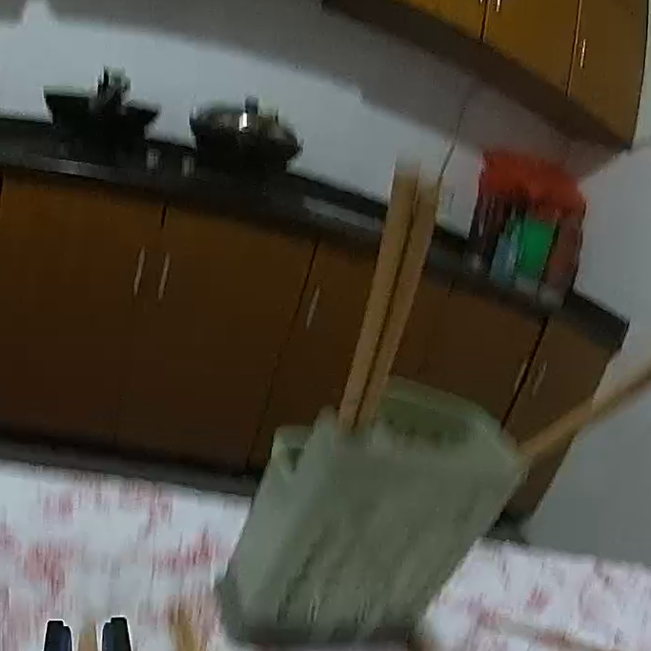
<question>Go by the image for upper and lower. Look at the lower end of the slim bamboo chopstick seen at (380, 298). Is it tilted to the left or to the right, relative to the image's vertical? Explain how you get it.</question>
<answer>Ends: lower (342, 428); upper (409, 166)
Result: to the left</answer>
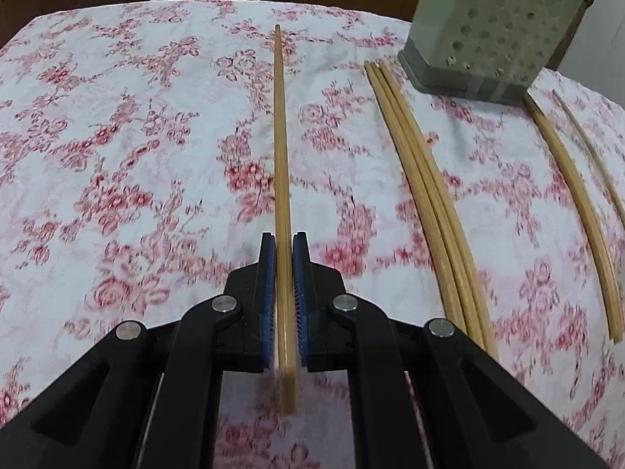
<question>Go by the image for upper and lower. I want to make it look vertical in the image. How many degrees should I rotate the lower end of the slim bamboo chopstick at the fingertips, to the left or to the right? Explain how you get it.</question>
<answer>Ends: lower (289, 414); upper (276, 24)
Result: turn it to the left by 2°</answer>
